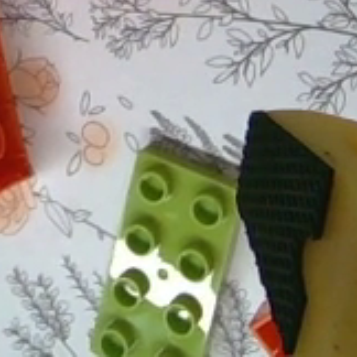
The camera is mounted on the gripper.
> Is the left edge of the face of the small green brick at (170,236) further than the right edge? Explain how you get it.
Normal (right, down, forward): x=-0.28, y=0.22, z=-0.93
Result: yes
